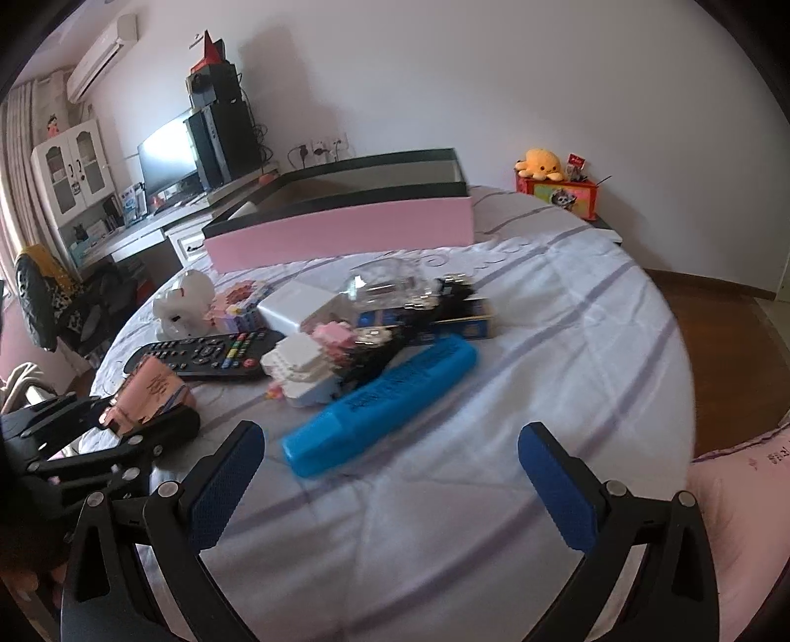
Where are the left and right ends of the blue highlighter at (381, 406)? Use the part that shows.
(289, 465) and (471, 343)

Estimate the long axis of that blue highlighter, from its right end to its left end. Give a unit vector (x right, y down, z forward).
[-0.79, 0.46, -0.40]

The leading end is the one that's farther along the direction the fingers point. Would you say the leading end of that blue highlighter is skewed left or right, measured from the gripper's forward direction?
right

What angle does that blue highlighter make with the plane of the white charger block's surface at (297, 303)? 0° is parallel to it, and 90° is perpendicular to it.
1°

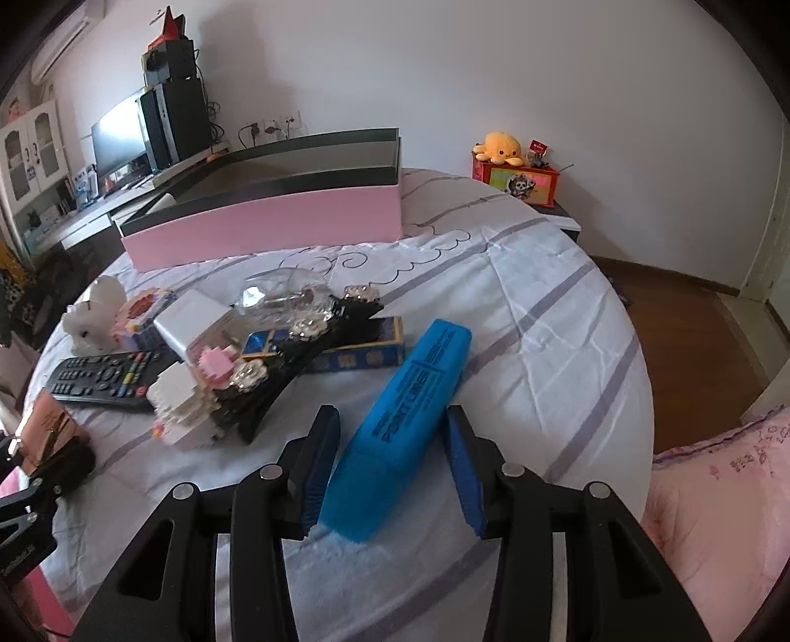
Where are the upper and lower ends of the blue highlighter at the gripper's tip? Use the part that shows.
(455, 322) and (336, 532)

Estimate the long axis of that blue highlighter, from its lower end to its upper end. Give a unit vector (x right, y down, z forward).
[0.45, -0.63, 0.63]

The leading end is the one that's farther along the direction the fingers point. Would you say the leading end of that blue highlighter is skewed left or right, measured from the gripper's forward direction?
right

